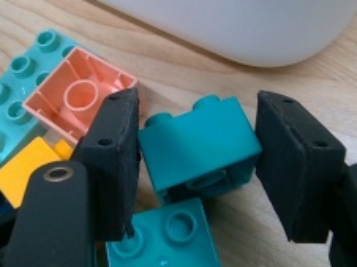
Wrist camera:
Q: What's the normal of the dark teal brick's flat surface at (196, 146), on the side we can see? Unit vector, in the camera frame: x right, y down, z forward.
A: (-0.03, -0.45, -0.89)
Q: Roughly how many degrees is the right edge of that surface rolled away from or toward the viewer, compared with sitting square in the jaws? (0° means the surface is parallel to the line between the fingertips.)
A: 4° toward
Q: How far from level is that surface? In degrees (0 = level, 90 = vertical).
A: 5°
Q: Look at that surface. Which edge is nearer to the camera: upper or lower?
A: Lower
